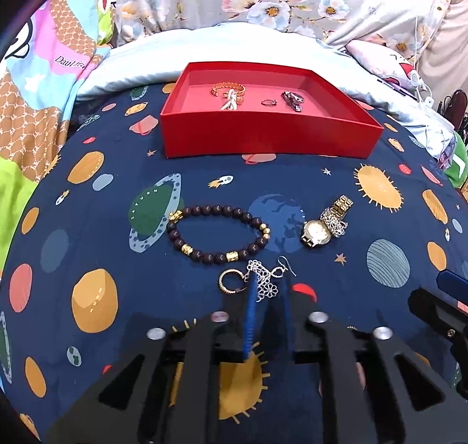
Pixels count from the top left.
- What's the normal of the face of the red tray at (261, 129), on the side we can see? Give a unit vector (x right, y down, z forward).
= x=0.12, y=0.82, z=-0.56
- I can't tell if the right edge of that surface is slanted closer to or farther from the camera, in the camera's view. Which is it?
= Farther.
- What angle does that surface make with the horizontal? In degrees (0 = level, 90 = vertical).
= 90°.
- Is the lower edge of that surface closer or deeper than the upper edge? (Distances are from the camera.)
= Deeper.
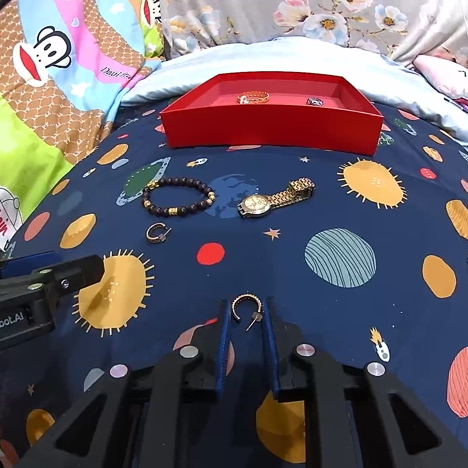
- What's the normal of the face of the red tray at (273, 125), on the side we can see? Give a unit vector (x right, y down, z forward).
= x=-0.21, y=0.76, z=-0.61
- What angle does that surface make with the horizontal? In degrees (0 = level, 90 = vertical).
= 90°.
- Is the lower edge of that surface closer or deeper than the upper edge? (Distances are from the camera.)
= Deeper.
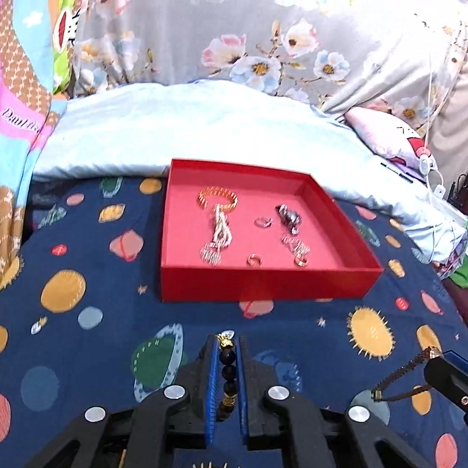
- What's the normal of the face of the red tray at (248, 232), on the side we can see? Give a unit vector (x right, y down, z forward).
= x=0.18, y=-0.77, z=-0.61
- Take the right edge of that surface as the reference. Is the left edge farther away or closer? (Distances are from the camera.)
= Closer.
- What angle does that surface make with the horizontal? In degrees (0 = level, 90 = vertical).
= 1°.
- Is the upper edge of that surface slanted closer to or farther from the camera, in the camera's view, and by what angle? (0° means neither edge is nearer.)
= Farther by 53°.
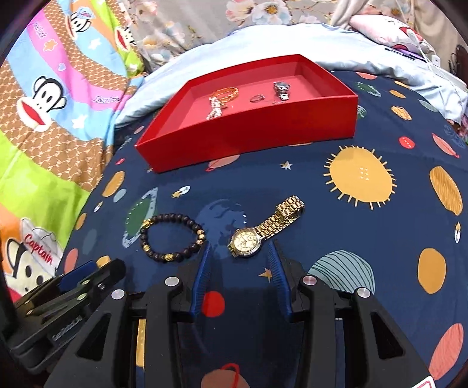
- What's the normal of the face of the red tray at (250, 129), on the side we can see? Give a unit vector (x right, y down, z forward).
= x=-0.05, y=0.79, z=-0.61
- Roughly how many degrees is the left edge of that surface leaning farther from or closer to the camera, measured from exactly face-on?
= 0°.
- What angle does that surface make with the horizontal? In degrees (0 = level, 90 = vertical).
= 90°.
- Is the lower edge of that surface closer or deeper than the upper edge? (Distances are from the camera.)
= Deeper.
